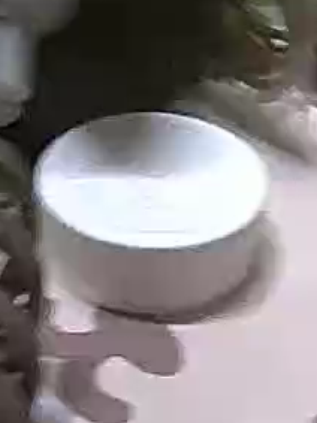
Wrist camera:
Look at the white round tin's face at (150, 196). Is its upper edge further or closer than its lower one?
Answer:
Further
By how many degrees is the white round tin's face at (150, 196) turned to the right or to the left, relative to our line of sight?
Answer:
To the right by 10 deg
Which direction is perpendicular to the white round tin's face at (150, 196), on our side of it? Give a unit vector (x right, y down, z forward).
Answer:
[0.11, -0.79, -0.61]
